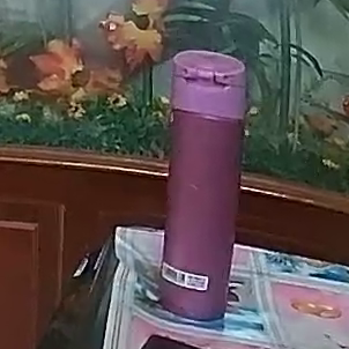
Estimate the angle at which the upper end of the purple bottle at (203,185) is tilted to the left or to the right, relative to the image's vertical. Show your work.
Ends: upper (208,51); lower (188,318)
Result: 4° right.
